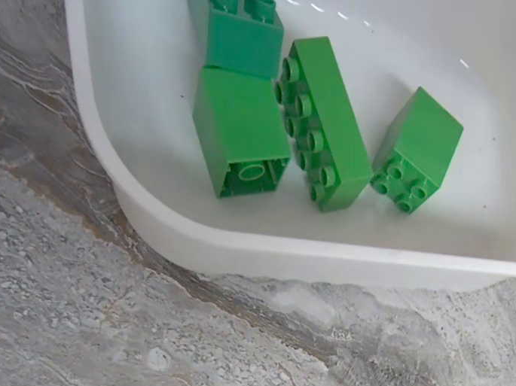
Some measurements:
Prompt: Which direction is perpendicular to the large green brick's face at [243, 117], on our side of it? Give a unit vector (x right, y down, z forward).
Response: (0.24, -0.38, -0.89)

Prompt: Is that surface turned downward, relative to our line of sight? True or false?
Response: false

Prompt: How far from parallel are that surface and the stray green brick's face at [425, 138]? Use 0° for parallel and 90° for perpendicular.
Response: 4 degrees

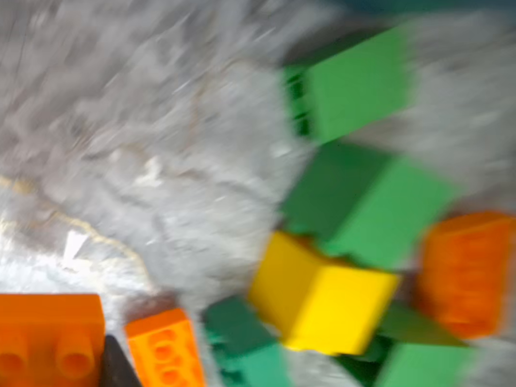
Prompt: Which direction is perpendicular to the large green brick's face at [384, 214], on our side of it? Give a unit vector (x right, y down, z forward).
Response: (0.55, 0.33, -0.76)

